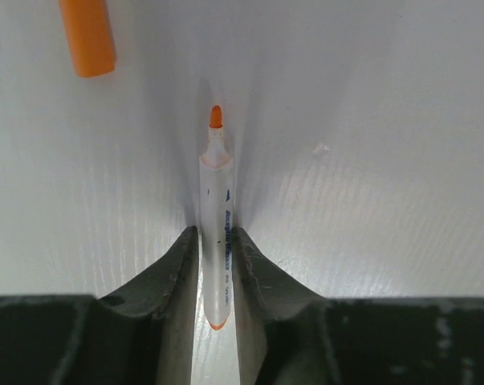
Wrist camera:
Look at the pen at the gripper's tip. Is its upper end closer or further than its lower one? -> closer
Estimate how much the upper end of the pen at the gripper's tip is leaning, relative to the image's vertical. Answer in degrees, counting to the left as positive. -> 0
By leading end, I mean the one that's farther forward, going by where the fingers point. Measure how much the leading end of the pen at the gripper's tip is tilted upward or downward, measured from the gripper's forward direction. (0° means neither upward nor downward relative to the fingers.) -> upward by 69 degrees
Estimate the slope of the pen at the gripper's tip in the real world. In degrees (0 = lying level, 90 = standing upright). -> 5 degrees
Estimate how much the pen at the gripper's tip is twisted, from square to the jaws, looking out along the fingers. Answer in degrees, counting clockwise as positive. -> 0
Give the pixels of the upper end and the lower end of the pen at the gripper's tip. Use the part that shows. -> x=215, y=106 and x=216, y=330
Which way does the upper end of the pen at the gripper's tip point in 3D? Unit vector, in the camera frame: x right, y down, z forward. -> x=0.03, y=-0.87, z=-0.49
